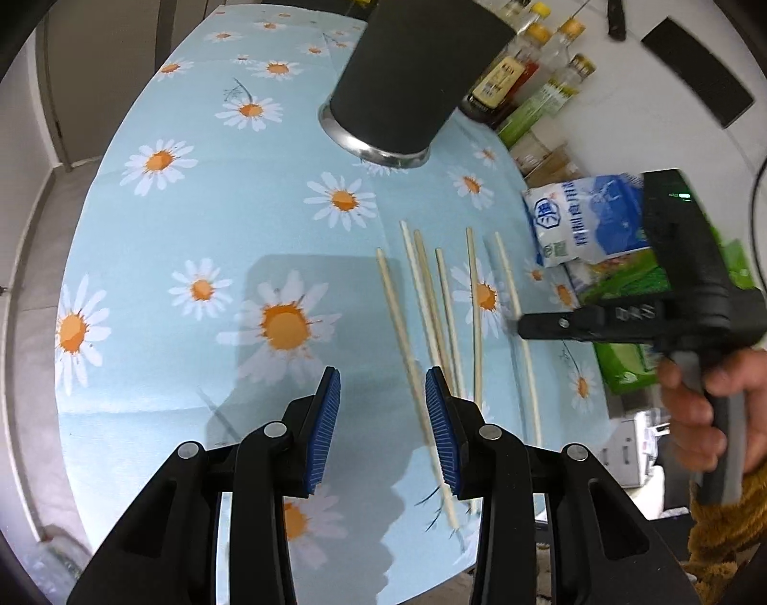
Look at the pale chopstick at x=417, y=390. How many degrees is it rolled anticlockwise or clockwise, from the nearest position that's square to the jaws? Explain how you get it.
Ends: upper x=377, y=248; lower x=454, y=530
Axis, lower to upper (right, down, forward): (-0.25, -0.93, 0.28)
Fingers: (-0.01, -0.27, 0.96)
Result: 17° anticlockwise
